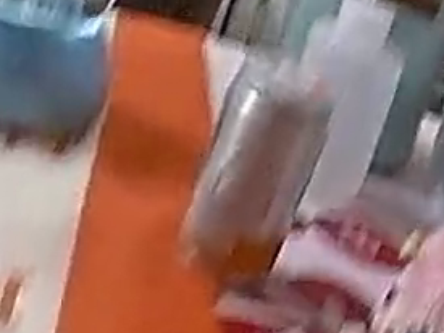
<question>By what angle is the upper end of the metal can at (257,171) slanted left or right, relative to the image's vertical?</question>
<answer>right by 18°</answer>
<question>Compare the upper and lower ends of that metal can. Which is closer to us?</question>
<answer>upper</answer>
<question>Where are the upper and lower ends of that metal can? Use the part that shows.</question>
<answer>(291,65) and (221,277)</answer>
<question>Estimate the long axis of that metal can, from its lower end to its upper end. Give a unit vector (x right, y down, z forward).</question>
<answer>x=0.31, y=-0.89, z=-0.32</answer>
